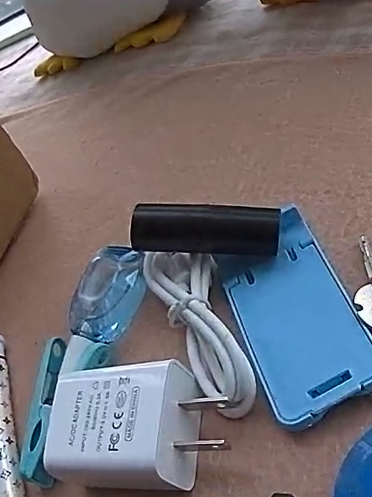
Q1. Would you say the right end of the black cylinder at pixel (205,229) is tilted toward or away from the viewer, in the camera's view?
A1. toward

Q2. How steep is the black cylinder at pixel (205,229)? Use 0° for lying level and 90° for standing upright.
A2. 19 degrees

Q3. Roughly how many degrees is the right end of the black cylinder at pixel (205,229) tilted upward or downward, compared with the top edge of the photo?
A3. down by 2 degrees

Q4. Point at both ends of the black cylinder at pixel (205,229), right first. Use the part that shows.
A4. (280,233) and (130,228)

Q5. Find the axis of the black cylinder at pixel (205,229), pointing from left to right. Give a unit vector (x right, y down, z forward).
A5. x=0.98, y=0.05, z=-0.20

